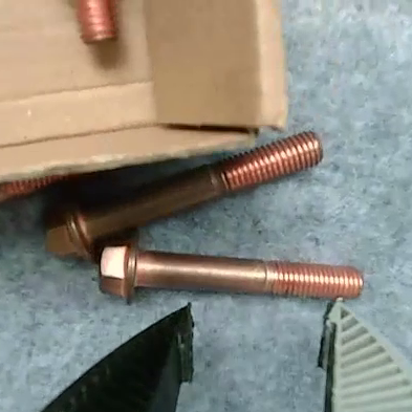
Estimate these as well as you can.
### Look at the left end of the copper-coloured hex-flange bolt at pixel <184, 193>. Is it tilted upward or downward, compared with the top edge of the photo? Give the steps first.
Ends: left <45, 243>; right <321, 143>
Result: Down

